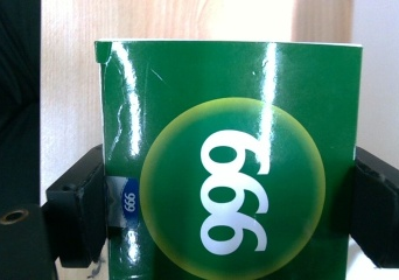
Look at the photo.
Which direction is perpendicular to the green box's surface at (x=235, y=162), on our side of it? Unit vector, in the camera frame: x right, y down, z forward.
[0.02, 0.13, -0.99]

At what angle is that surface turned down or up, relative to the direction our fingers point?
up by 11°

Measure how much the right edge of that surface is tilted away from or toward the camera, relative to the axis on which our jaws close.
away from the camera by 1°

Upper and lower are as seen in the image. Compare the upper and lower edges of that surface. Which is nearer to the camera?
the upper edge

